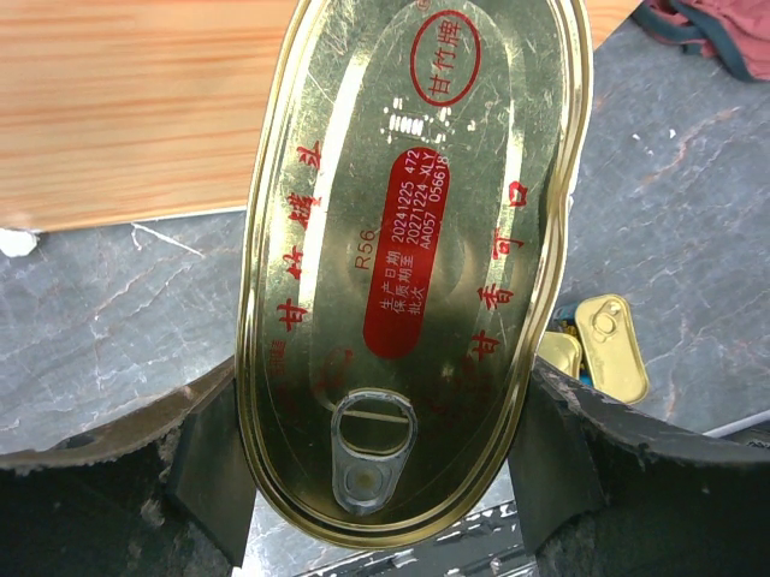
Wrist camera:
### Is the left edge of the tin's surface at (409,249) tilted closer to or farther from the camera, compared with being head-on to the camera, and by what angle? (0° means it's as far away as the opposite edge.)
5 degrees closer to the camera

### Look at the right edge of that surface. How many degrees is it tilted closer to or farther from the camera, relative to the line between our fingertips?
3 degrees farther from the camera

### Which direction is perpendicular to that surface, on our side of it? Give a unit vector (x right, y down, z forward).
[0.03, 0.14, -0.99]

